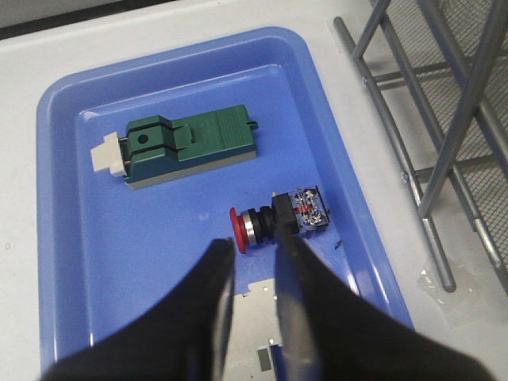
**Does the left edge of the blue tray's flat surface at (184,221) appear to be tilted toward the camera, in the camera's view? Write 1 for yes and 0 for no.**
0

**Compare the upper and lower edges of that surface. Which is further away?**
upper

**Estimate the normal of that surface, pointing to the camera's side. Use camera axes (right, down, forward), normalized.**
x=-0.08, y=-0.33, z=-0.94

